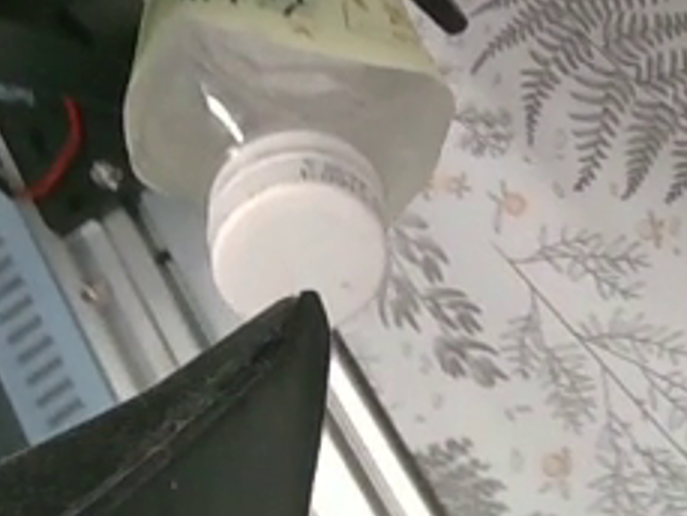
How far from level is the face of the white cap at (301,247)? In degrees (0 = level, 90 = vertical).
48 deg
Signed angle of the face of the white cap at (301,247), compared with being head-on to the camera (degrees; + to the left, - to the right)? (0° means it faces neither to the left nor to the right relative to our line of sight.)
-1
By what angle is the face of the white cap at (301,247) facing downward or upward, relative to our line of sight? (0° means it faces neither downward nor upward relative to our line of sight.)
downward by 26 deg
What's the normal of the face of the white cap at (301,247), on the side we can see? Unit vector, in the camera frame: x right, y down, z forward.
(0.05, 0.45, -0.89)
